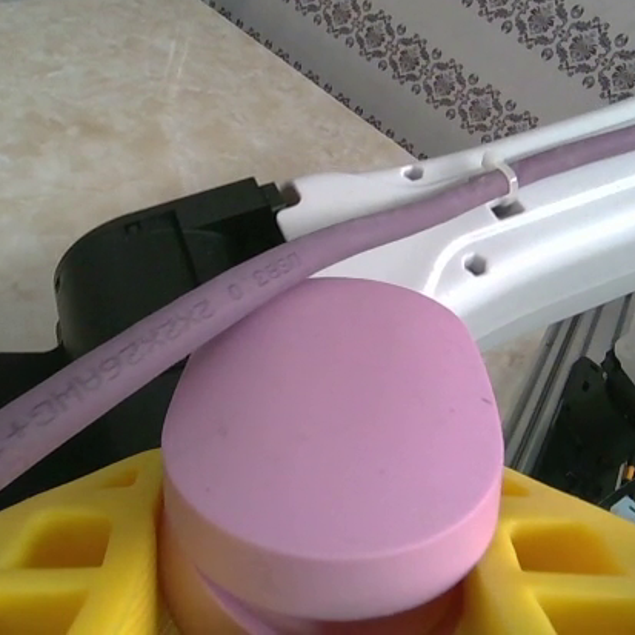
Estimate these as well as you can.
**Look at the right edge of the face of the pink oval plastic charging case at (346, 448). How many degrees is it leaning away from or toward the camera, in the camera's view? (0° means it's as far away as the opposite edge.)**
away by 2 degrees

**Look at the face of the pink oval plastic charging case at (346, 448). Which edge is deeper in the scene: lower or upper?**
upper

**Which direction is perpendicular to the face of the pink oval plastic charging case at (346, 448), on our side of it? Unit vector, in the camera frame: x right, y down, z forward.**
(0.00, -0.77, -0.63)

